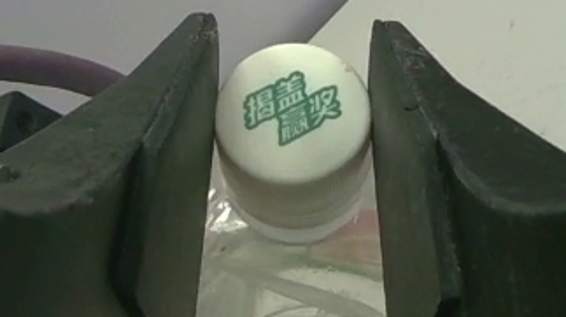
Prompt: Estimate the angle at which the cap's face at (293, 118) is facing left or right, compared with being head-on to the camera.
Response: 3° left

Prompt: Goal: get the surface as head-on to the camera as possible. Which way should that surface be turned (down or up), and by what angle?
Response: turn it 24° down

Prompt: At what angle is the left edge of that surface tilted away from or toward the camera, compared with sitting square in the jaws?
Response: 2° away

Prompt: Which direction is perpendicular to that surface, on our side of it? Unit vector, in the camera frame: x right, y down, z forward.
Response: (-0.06, -0.37, -0.93)

